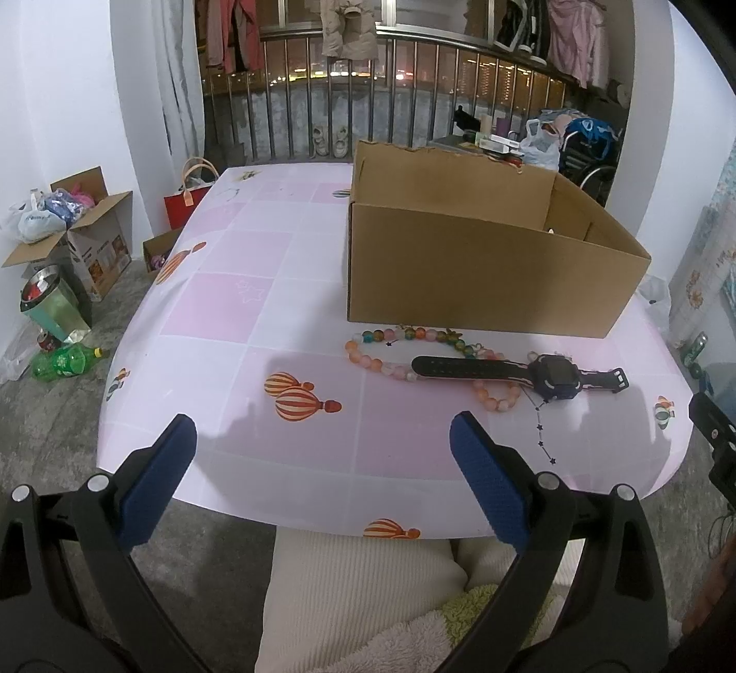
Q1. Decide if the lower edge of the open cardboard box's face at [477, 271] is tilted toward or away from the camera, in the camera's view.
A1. away from the camera

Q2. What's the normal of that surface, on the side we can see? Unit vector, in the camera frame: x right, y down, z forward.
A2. x=-0.03, y=0.77, z=-0.64

